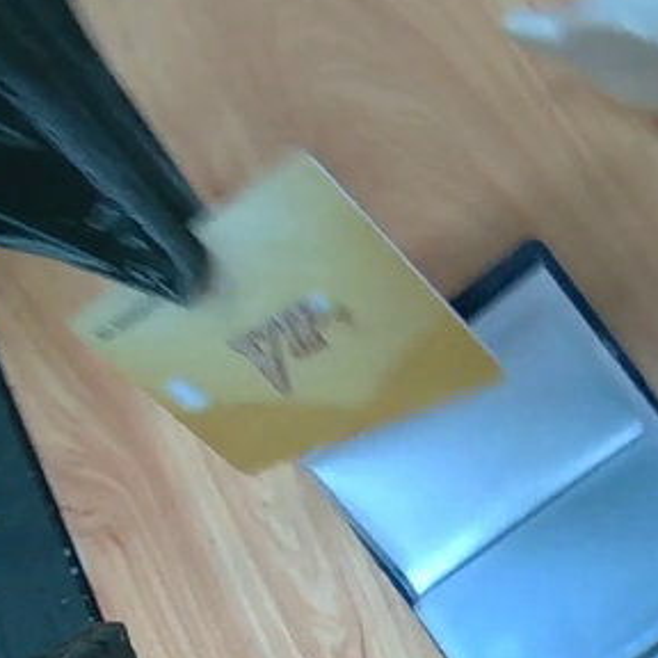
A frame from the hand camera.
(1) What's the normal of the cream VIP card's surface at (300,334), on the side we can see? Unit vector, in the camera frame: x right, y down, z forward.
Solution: [-0.33, 0.62, -0.71]
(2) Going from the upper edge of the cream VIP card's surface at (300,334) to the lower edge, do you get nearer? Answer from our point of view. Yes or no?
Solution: No.
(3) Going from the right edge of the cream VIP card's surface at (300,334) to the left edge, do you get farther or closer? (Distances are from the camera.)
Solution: Farther.
